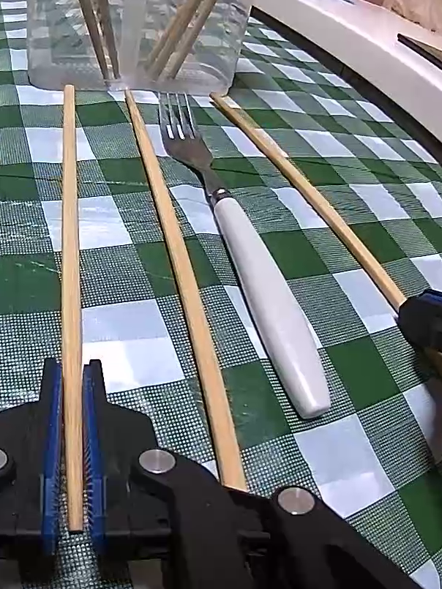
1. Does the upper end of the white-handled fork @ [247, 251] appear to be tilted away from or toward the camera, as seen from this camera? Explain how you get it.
Ends: upper [157, 97]; lower [322, 413]
Axis, lower to upper (right, down, forward): [-0.31, -0.73, 0.61]
Result: away
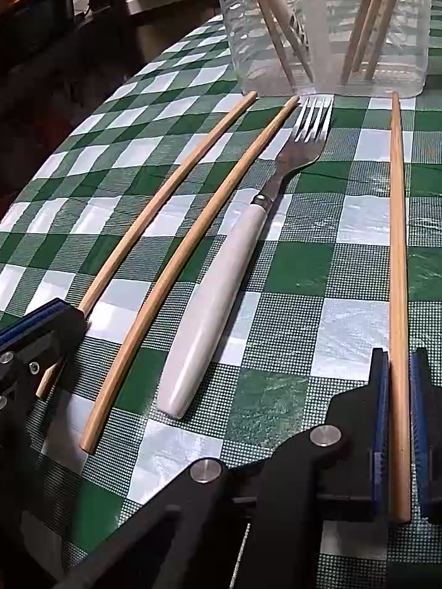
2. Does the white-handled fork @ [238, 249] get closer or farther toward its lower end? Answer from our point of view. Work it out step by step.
Ends: lower [164, 413]; upper [333, 96]
Axis, upper to lower (right, down, forward): [-0.40, 0.78, -0.48]
Result: closer
